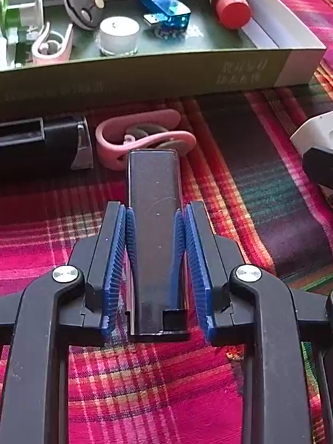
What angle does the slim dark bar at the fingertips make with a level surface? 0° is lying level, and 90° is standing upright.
4 degrees
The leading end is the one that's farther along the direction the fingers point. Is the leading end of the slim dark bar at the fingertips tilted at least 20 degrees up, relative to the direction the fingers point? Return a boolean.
True
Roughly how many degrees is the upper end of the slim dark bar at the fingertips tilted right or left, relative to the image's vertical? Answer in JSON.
{"direction": "left", "degrees": 1}
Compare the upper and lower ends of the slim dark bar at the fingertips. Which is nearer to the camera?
The lower end
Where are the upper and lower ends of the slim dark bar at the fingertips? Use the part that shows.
<154, 148> and <158, 341>
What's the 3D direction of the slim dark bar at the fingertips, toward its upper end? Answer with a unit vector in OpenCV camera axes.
(-0.04, -0.94, 0.34)
